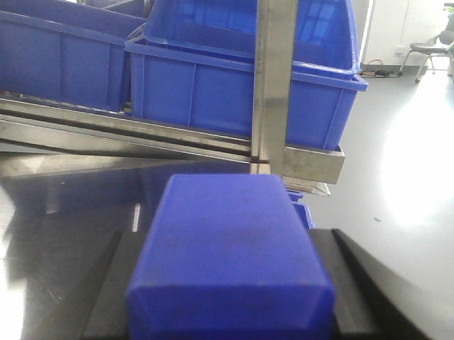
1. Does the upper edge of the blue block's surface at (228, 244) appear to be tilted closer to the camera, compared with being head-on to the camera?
No
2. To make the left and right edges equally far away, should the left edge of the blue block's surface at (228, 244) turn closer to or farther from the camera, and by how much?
Turn it 2° closer to the camera
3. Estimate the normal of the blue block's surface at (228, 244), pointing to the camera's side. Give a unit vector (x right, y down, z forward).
(-0.03, -0.91, -0.41)
